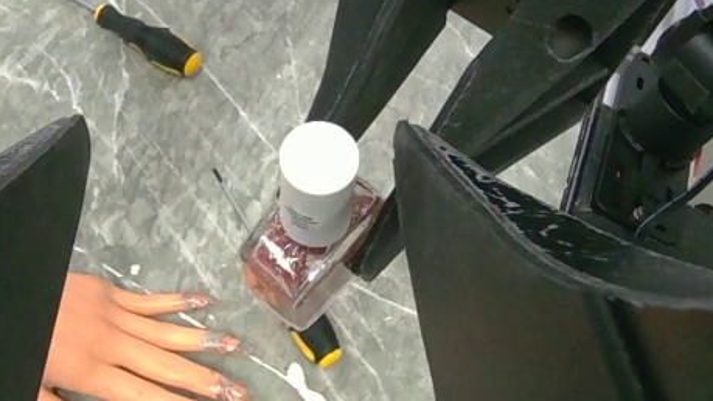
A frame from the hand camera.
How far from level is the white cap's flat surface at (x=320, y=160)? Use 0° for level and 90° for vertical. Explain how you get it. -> Normal (right, down, forward): x=0.02, y=-0.31, z=-0.95
Up: x=0.25, y=-0.45, z=-0.86
Result: 16°
